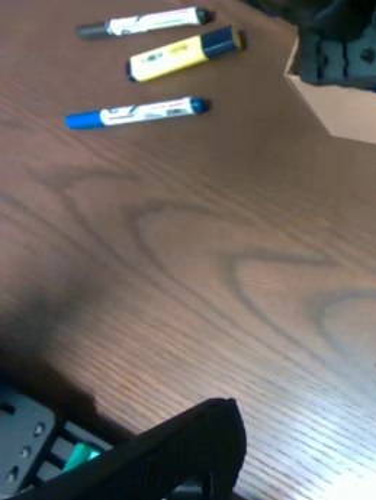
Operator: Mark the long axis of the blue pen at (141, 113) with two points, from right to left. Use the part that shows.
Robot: (209, 103) and (65, 123)
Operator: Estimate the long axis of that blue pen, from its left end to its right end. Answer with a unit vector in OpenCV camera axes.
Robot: x=0.81, y=-0.10, z=-0.57
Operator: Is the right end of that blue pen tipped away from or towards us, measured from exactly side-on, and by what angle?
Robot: 36 degrees towards
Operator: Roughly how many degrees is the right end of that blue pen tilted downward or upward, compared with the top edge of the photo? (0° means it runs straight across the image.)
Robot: 8 degrees up
